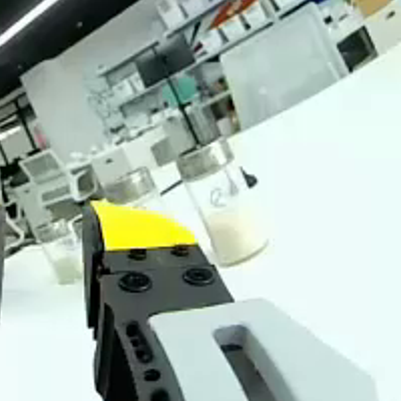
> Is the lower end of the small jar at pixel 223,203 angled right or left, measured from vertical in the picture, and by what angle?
right by 23 degrees
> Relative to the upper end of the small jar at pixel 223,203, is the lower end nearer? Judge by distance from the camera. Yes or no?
no
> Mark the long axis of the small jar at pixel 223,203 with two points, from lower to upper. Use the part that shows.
246,259 and 199,147
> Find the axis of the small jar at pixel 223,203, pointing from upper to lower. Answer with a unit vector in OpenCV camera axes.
x=0.40, y=0.90, z=0.20
